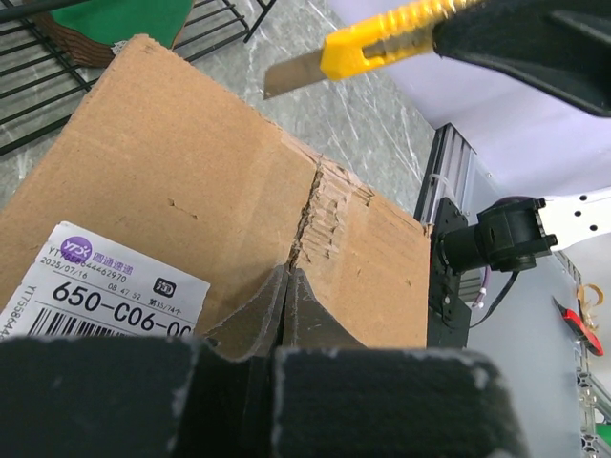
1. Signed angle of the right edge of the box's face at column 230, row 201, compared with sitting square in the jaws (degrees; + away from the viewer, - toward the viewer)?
36
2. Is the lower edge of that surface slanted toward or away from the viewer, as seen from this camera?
toward
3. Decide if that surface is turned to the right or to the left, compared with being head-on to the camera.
right
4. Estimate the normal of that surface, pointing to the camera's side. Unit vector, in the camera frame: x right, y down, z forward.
(0.58, -0.28, -0.77)
